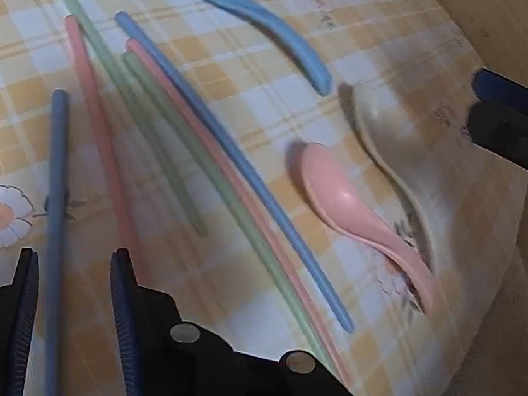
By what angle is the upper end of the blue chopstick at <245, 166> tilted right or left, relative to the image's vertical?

36° left

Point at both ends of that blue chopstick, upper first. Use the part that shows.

<118, 12> and <350, 333>

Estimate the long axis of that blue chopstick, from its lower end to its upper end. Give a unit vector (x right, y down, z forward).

[-0.59, -0.81, -0.03]

